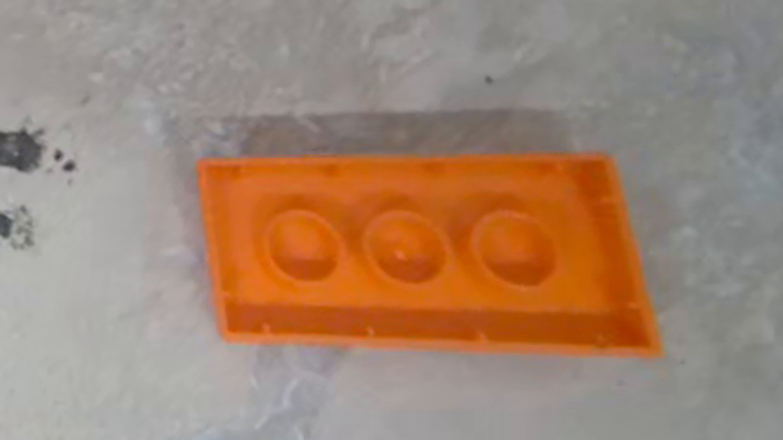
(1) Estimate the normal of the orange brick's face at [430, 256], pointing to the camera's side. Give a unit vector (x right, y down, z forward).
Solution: x=0.17, y=-0.17, z=-0.97
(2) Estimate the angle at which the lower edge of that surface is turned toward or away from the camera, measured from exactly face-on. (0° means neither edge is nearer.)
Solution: 8 deg toward the camera
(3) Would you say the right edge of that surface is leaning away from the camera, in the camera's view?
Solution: Yes
